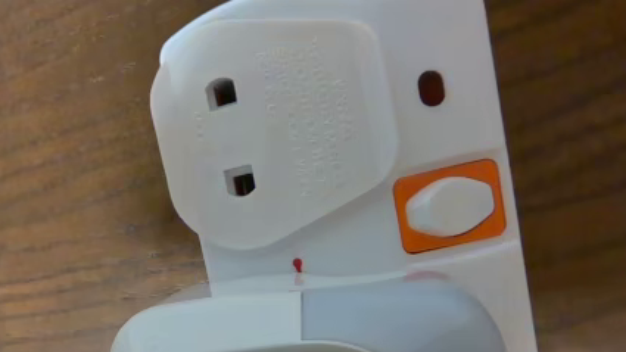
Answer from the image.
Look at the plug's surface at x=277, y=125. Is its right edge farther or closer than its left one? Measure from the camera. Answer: Closer.
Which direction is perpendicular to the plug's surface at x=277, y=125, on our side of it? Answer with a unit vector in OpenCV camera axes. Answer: [-0.08, -0.01, -1.00]
